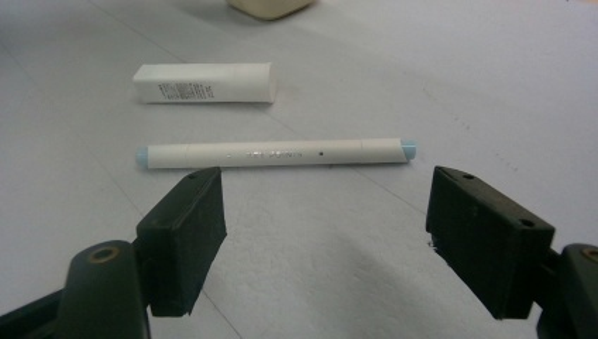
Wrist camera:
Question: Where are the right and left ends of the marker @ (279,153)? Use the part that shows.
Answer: (415,151) and (137,156)

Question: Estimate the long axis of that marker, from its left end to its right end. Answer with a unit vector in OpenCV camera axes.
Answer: [1.00, -0.02, -0.02]

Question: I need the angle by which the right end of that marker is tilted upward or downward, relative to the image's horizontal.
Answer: up by 1 degree

